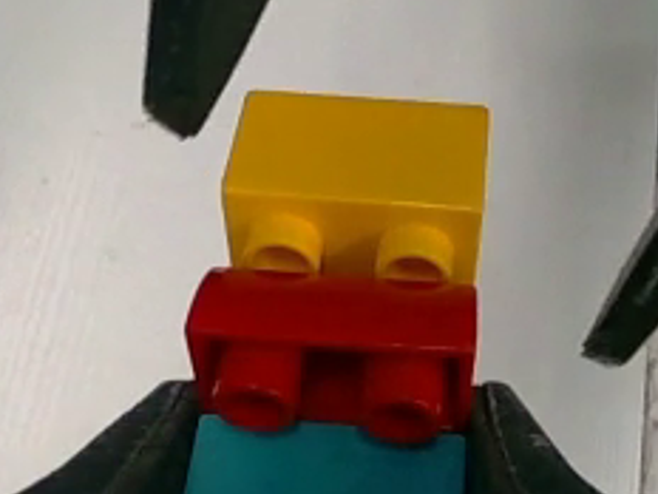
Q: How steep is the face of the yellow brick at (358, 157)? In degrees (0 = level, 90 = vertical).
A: 25°
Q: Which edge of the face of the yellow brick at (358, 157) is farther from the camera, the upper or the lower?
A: the upper edge
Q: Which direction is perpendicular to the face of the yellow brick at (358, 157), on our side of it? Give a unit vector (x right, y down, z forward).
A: (-0.03, -0.63, -0.78)
